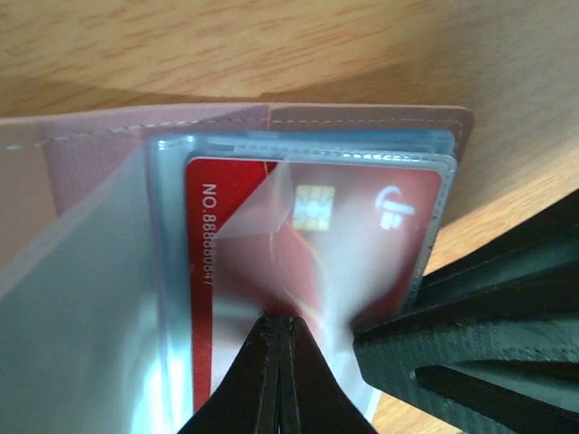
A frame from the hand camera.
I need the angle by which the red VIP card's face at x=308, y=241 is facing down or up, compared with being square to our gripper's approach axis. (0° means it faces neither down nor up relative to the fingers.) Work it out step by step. Normal (right, down, forward): [0.13, 0.50, -0.86]
Fingers: [-0.01, -0.46, 0.89]
Result: down by 2°
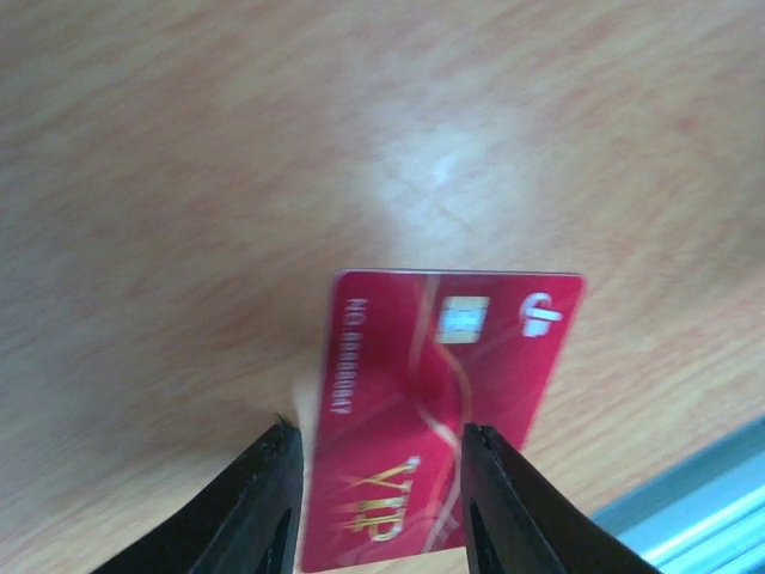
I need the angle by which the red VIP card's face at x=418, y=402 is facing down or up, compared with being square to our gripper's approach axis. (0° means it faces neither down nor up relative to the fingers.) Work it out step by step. Normal (right, down, forward): [0.27, 0.47, -0.84]
Fingers: [0.01, -0.44, 0.90]
Result: down by 3°
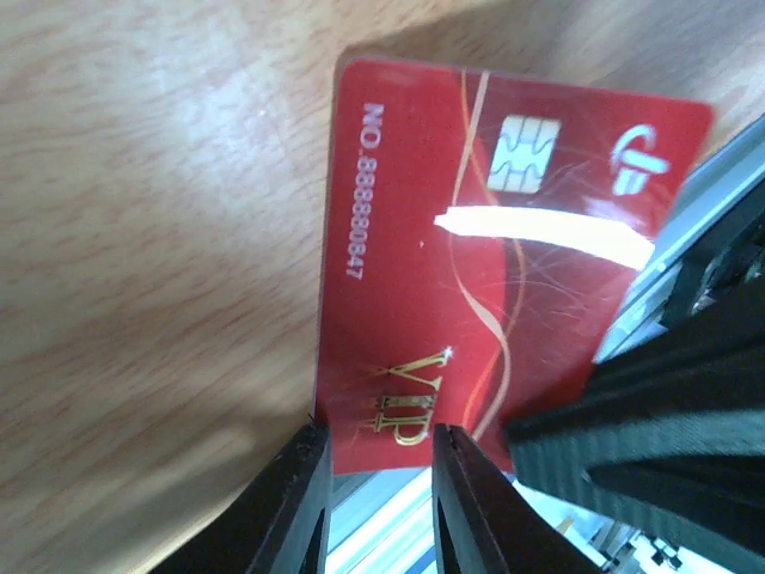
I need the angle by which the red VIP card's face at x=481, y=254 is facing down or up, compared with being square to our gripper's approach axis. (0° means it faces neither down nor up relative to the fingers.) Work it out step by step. Normal (right, down, forward): [0.18, 0.55, -0.82]
Fingers: [0.01, -0.44, 0.90]
Result: down by 8°
